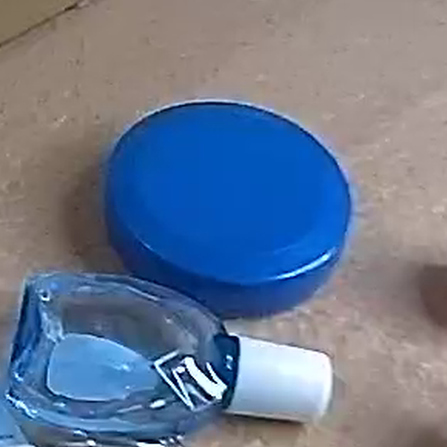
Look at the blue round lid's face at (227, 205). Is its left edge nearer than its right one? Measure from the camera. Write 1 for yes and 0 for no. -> 1
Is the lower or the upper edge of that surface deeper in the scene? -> Upper
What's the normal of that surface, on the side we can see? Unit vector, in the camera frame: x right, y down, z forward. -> x=0.15, y=-0.62, z=-0.77
